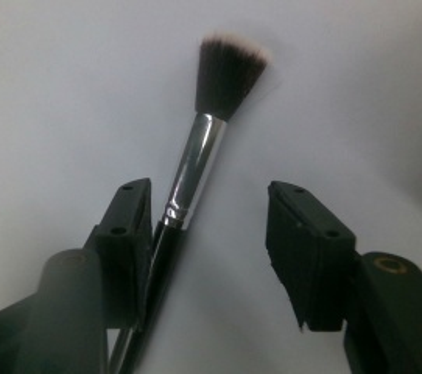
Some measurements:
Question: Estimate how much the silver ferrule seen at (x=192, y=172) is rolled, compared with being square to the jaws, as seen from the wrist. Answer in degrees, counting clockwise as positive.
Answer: 19

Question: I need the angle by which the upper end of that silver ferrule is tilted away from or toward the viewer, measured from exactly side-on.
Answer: toward by 6°

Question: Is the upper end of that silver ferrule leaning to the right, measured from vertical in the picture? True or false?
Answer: true

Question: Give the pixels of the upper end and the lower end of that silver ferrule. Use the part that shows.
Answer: (x=212, y=116) and (x=172, y=227)

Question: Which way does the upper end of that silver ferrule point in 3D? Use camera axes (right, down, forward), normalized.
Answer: (0.34, -0.93, -0.13)

